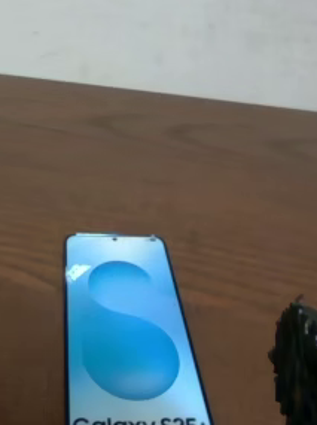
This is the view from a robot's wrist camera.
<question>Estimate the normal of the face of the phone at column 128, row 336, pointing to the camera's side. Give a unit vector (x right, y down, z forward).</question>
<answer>x=0.16, y=-0.78, z=-0.61</answer>
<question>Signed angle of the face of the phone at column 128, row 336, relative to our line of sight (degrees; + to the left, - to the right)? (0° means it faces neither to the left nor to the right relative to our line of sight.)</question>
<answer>-10</answer>
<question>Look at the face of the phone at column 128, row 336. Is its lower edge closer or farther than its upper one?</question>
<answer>closer</answer>
